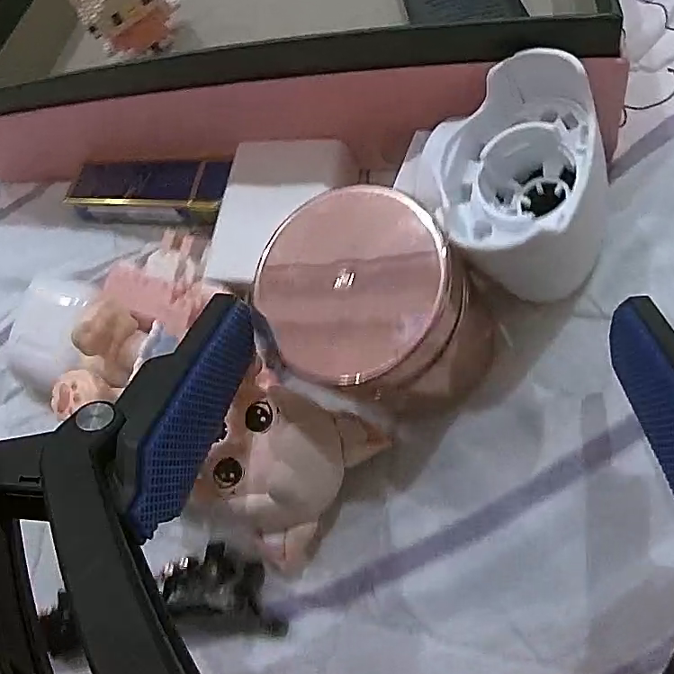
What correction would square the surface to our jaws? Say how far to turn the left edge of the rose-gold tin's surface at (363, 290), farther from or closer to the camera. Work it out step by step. Normal (right, down, forward): (-0.41, -0.21, -0.89)
Line between the fingertips: (0.99, 0.03, -0.16)
Result: Turn it closer to the camera by 15°
